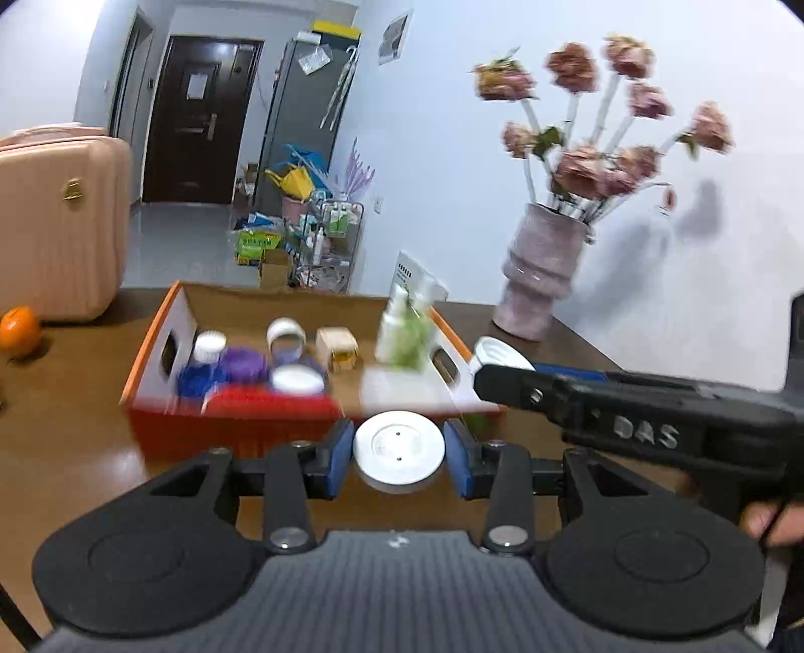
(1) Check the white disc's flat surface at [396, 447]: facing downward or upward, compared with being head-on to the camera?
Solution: upward
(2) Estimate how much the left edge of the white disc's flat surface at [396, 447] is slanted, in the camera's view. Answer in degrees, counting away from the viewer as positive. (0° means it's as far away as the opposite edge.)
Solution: -1
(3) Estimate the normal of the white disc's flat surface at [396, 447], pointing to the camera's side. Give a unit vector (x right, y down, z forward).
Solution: [0.02, -0.76, -0.65]
